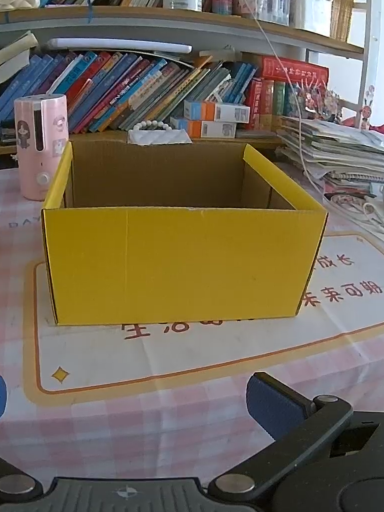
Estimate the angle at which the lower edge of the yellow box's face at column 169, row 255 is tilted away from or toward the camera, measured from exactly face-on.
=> 33° away
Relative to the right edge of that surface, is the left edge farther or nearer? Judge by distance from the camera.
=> nearer
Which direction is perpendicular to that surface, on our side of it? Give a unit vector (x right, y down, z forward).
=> [0.19, 0.54, -0.82]
